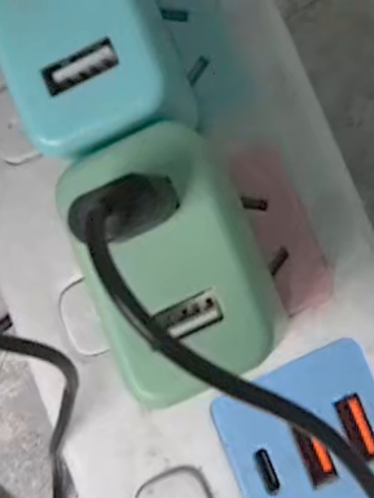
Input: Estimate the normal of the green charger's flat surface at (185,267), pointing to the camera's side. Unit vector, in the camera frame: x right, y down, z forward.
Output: (-0.07, 0.03, -1.00)
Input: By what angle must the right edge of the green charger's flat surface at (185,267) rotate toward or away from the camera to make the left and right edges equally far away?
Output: Turn it 4 degrees away from the camera.
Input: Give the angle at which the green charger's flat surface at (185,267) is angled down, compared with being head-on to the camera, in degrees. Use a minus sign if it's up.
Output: 3
